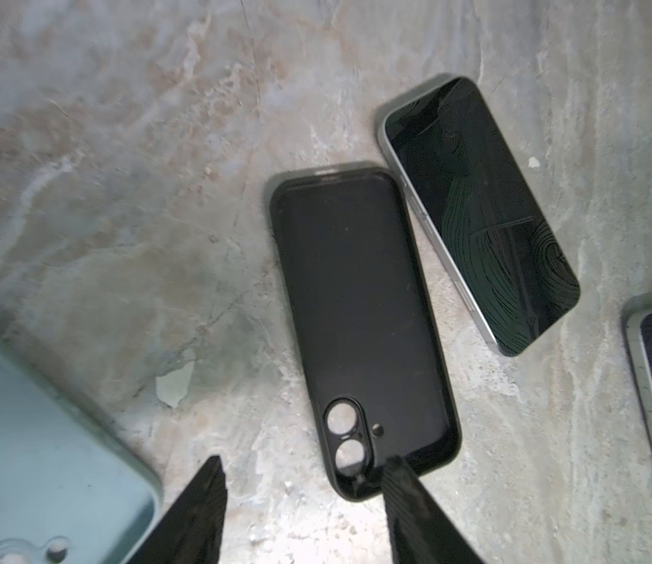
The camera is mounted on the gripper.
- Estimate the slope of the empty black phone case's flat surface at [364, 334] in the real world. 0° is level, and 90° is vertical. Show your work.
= Normal (right, down, forward): (0.27, -0.13, -0.95)
Up: (0.27, -0.13, -0.95)
Result: 0°
